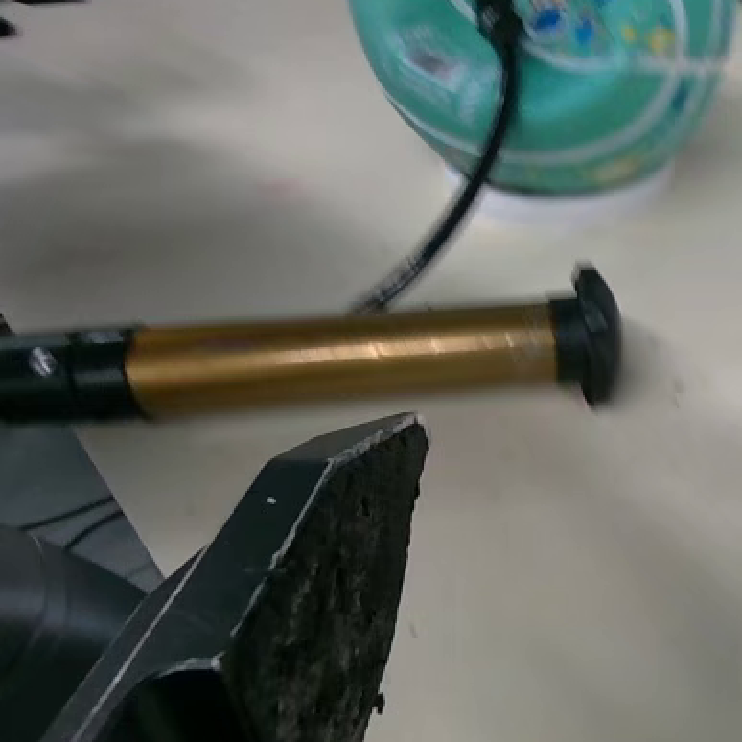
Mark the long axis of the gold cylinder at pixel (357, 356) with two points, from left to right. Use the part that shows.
(127, 380) and (554, 336)

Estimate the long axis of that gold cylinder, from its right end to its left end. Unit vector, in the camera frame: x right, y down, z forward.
(-0.98, 0.11, 0.18)

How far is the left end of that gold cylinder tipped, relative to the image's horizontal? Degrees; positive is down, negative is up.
6

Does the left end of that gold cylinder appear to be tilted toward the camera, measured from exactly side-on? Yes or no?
no

